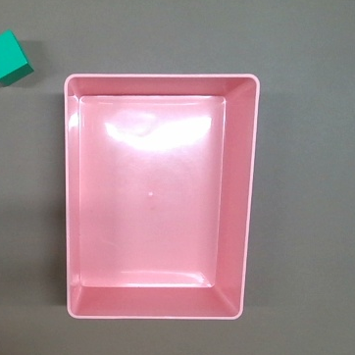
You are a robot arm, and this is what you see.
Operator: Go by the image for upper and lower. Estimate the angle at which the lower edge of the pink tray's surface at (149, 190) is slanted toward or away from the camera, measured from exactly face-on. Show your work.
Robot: Normal (right, down, forward): (0.17, 0.08, -0.98)
Result: away by 6 degrees
